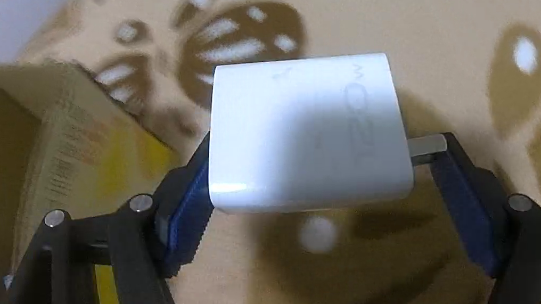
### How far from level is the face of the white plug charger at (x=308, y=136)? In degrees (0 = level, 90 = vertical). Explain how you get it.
Normal (right, down, forward): x=-0.14, y=-0.30, z=-0.94
Up: x=-0.31, y=-0.36, z=-0.88
Result: 11°

